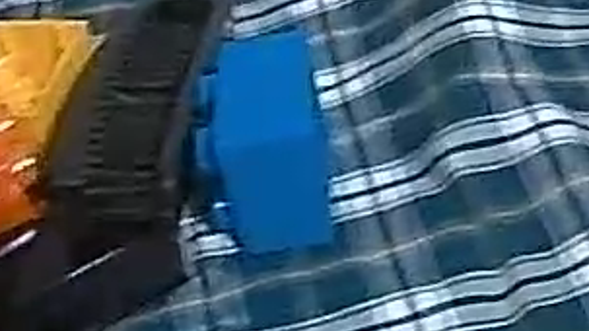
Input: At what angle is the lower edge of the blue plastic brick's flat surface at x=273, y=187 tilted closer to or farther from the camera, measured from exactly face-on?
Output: 43° farther from the camera.
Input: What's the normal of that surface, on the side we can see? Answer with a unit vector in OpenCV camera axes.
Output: x=0.05, y=0.67, z=-0.74
